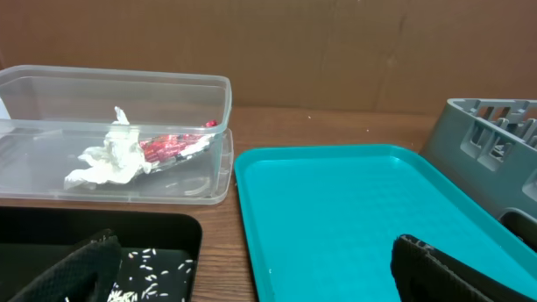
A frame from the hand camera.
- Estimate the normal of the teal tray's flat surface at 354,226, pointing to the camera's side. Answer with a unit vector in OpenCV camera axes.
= (0.09, -0.85, -0.52)
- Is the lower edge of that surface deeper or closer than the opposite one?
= Closer
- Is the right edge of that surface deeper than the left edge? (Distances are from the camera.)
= Yes
